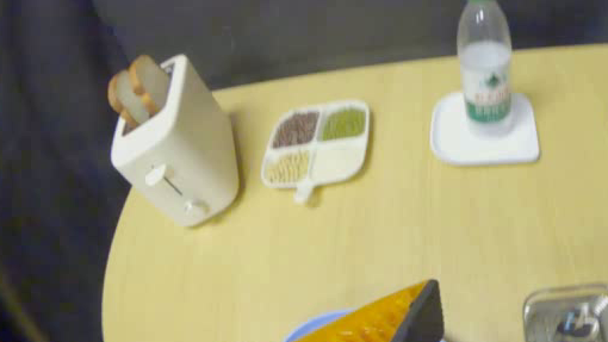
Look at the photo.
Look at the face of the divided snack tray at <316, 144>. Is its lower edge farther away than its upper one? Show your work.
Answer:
Normal (right, down, forward): [-0.41, -0.56, -0.72]
Result: no
